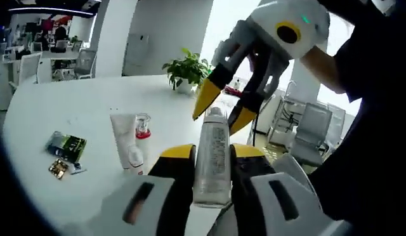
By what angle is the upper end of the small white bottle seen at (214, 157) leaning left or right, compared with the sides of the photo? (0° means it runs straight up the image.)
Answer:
5 degrees right
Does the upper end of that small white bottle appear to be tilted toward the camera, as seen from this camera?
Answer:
nope
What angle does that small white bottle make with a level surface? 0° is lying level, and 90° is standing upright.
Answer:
15 degrees
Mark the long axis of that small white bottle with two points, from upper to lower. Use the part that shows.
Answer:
(217, 105) and (209, 207)
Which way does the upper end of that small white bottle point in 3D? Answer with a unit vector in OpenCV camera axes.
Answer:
[0.12, -0.63, 0.77]
